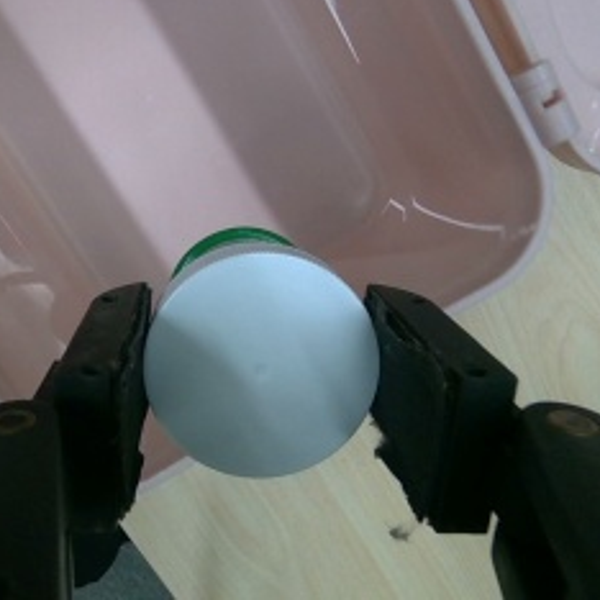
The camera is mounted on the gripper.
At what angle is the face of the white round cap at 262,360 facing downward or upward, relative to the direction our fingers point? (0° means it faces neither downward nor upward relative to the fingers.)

7° upward

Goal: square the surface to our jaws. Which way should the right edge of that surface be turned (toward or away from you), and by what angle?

turn it 1° toward me

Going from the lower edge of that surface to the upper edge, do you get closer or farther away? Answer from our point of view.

closer

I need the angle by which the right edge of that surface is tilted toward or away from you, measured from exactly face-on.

7° away from me

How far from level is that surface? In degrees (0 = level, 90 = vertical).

2°

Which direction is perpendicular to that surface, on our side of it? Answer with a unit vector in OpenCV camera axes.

[0.18, 0.20, -0.96]

